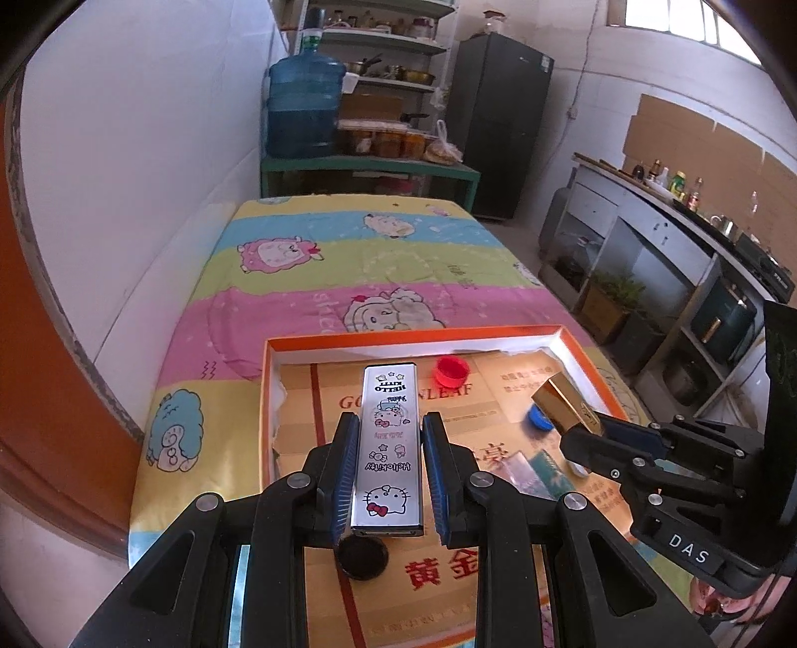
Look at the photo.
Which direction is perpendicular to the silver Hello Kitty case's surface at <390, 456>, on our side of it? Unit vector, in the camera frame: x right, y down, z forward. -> (-0.08, -0.79, -0.61)
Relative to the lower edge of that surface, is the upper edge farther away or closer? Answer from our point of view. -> farther away
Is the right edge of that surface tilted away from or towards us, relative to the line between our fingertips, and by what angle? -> towards by 6°
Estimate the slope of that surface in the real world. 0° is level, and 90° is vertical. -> 13°
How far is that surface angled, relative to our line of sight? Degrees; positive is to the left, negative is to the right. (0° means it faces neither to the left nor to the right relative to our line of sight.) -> 6
